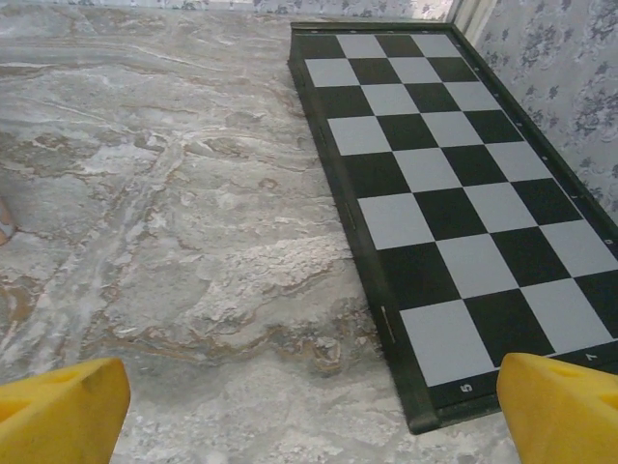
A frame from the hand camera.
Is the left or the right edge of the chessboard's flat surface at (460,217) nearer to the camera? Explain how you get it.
Normal (right, down, forward): [0.11, -0.56, -0.82]
Result: The left edge.

